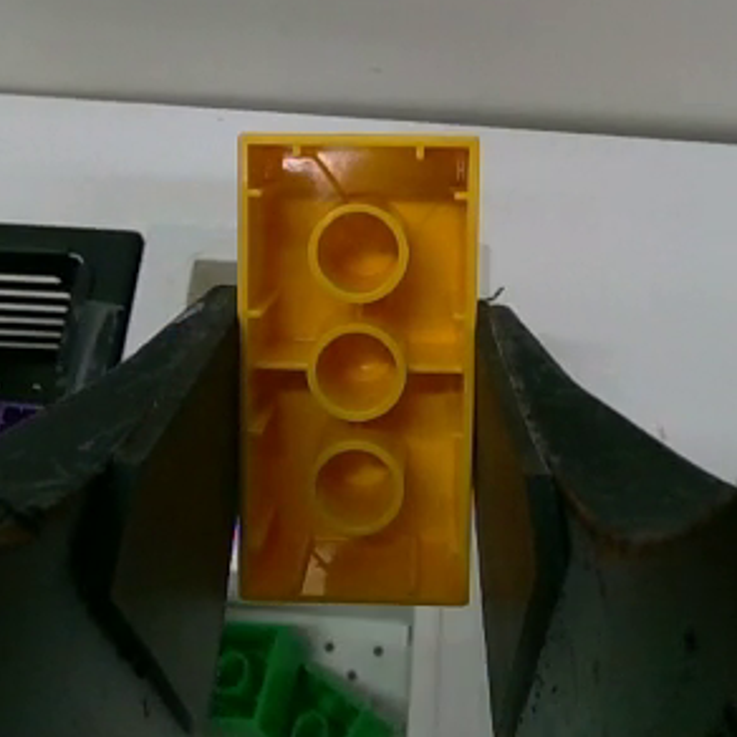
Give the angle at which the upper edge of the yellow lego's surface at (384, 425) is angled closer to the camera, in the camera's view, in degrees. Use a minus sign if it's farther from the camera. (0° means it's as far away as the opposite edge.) 5
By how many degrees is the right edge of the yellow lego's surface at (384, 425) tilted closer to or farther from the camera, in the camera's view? 0°.
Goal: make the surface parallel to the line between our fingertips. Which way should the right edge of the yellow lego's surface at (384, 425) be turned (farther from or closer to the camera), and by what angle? Turn it closer to the camera by 1°.
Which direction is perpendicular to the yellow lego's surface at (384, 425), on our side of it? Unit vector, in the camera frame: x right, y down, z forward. (-0.02, 0.03, -1.00)
